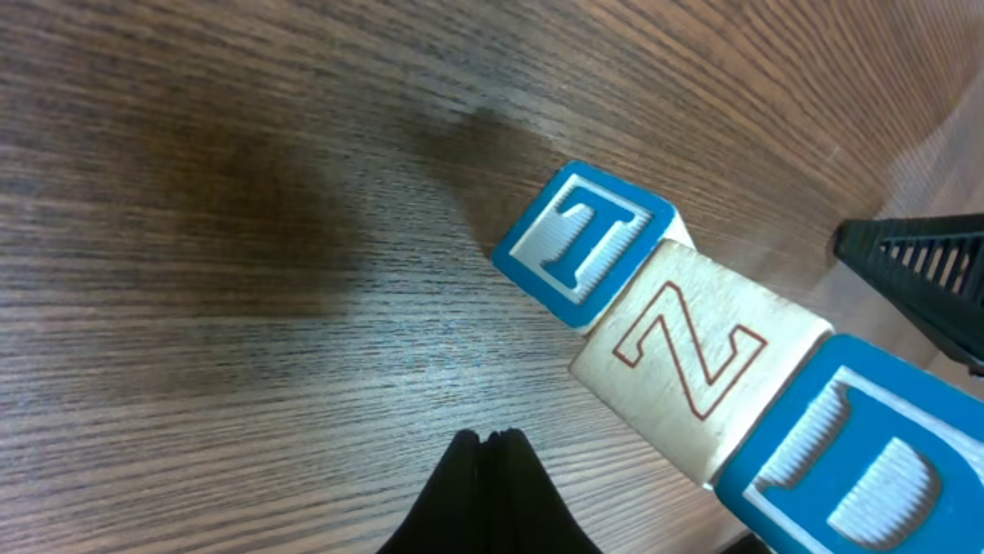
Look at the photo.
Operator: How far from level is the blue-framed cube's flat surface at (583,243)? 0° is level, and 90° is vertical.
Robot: 90°
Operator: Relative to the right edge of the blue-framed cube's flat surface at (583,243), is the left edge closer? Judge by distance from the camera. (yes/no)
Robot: no
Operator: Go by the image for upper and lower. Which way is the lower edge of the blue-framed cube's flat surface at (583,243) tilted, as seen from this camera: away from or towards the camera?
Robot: towards
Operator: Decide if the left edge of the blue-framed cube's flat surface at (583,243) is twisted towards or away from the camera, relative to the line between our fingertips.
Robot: away
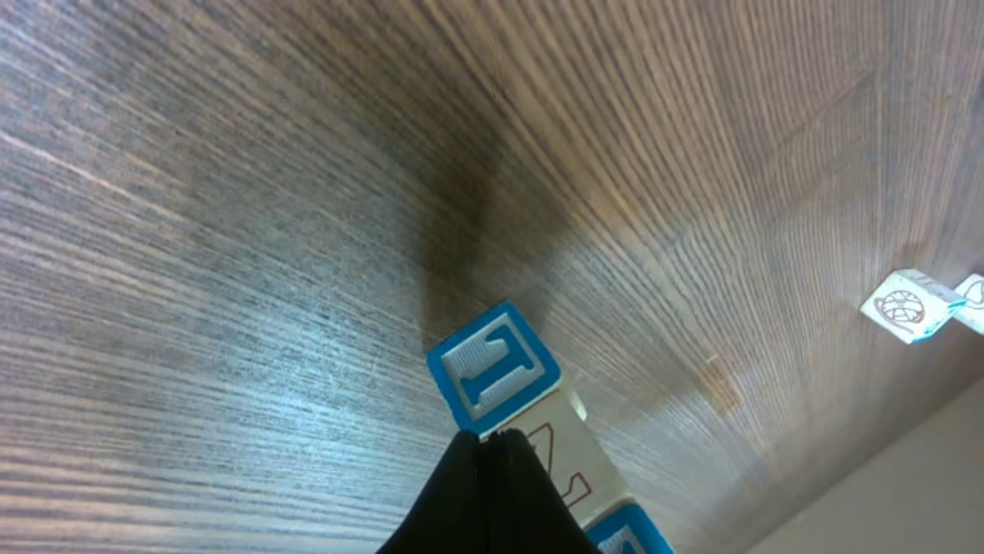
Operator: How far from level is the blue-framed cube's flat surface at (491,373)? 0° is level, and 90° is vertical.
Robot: 89°
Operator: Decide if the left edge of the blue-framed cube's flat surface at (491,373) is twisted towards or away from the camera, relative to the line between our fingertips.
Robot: away
